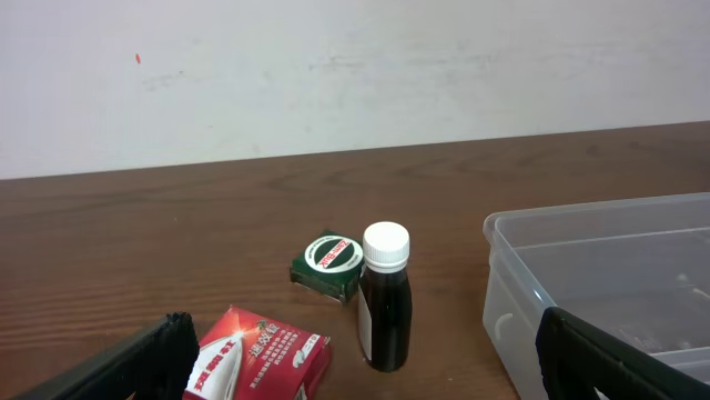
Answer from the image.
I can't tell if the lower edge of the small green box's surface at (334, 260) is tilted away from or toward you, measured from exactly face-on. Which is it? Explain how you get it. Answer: Normal (right, down, forward): x=-0.09, y=-0.80, z=-0.60
Result: toward
